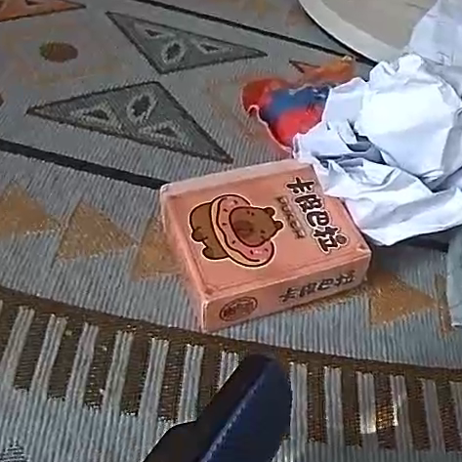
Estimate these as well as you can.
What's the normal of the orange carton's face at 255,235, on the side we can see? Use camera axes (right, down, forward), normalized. (0.05, -0.63, -0.78)
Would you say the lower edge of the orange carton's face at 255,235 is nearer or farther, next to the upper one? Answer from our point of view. nearer
